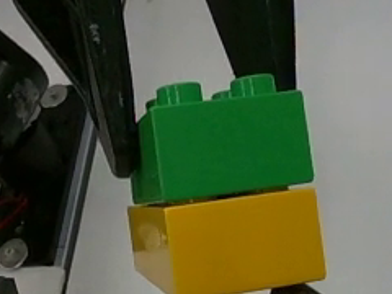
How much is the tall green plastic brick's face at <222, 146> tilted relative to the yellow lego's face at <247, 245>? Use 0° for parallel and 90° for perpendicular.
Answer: 4°.
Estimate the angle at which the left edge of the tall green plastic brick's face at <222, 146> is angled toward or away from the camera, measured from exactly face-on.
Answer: 14° toward.
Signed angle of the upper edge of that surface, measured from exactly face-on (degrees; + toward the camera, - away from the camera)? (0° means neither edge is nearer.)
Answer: -7
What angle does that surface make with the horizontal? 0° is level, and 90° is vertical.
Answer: 41°.
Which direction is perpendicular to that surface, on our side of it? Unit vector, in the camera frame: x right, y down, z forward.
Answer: x=0.20, y=-0.12, z=-0.97
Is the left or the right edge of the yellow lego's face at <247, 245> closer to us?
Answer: Left.
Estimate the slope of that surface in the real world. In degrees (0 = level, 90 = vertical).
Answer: 44°.
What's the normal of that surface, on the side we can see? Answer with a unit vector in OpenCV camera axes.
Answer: x=0.21, y=-0.04, z=-0.98
